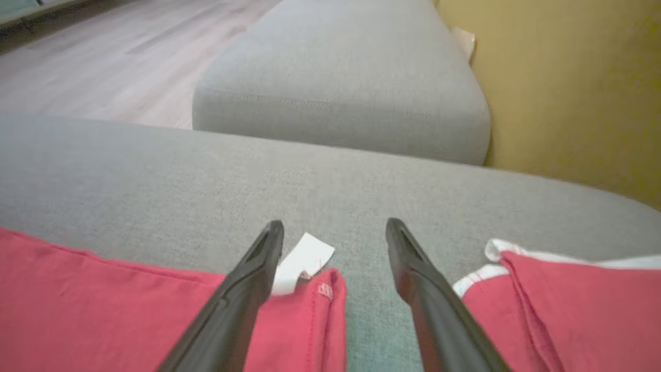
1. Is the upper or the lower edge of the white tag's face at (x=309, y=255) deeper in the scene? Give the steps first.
Normal (right, down, forward): x=0.07, y=-0.76, z=-0.65
Result: The upper edge.
